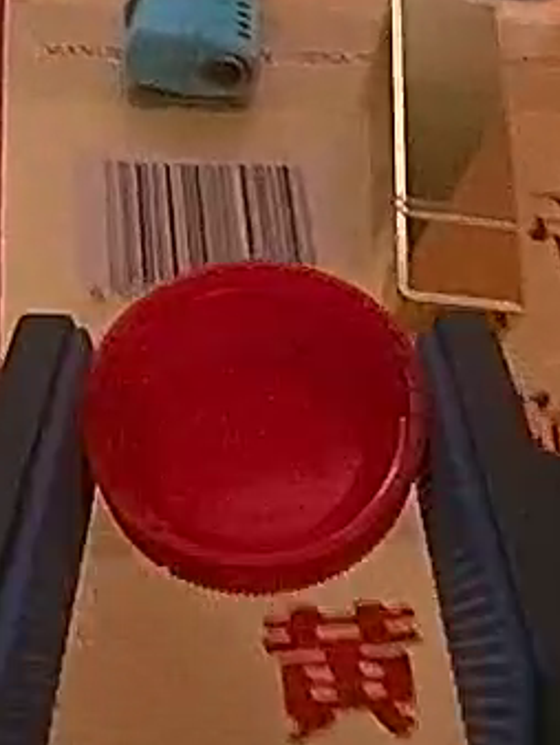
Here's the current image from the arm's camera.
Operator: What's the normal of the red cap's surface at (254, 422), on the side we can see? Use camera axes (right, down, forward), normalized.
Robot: [0.00, -0.28, -0.96]
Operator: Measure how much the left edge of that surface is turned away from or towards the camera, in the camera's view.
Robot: 1° away from the camera.
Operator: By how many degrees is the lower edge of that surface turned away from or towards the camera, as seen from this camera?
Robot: 14° towards the camera.
